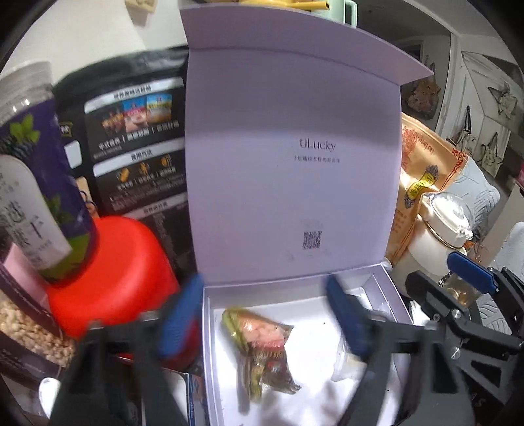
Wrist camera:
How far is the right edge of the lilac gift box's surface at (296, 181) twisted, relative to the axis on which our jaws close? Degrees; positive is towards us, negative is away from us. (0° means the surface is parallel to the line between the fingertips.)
-8
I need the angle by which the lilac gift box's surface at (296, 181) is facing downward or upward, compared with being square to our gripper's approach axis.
5 degrees down
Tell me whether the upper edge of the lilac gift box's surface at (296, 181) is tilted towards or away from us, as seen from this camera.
towards
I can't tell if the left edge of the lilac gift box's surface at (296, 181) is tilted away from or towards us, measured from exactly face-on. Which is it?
towards
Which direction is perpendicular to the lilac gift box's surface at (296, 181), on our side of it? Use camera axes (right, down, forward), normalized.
[0.16, 0.30, -0.94]
